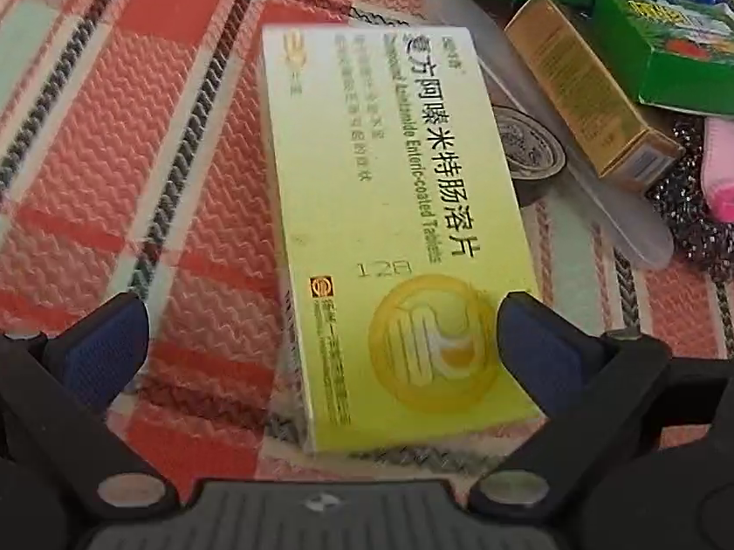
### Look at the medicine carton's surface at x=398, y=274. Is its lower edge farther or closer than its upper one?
closer

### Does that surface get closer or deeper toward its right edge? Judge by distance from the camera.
deeper

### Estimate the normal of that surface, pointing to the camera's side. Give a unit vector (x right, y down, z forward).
[0.13, -0.19, -0.97]

